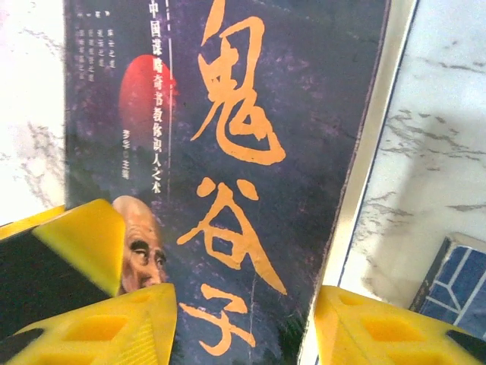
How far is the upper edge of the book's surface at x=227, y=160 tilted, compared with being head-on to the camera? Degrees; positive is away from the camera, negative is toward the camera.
-6
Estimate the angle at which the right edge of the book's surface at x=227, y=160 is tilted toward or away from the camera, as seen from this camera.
33 degrees toward
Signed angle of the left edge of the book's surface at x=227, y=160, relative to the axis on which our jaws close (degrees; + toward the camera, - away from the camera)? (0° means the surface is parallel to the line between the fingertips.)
-29
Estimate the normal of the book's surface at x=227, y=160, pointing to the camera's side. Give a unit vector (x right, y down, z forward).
[-0.50, 0.16, -0.85]
